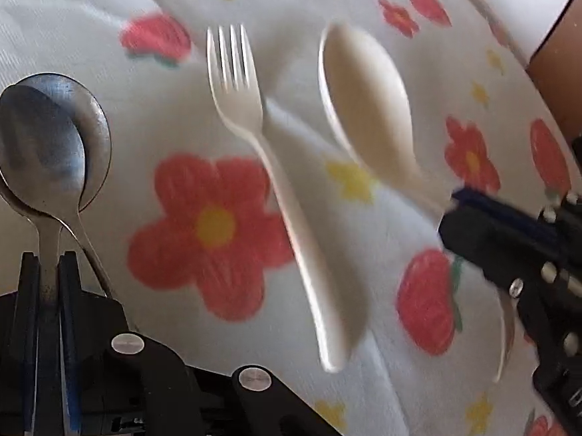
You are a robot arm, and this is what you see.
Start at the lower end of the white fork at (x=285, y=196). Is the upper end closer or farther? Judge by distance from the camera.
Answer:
farther
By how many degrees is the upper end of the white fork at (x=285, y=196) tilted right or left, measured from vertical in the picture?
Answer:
left by 22°
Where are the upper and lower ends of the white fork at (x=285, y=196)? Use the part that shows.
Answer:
(x=202, y=32) and (x=340, y=370)
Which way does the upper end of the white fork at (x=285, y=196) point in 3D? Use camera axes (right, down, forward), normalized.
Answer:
[-0.39, -0.90, 0.18]
